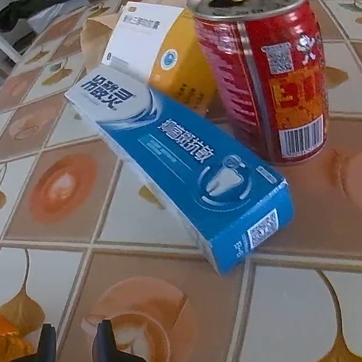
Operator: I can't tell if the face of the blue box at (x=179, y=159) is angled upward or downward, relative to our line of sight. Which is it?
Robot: Upward
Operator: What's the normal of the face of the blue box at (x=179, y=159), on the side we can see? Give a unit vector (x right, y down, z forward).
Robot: (-0.31, -0.60, -0.73)
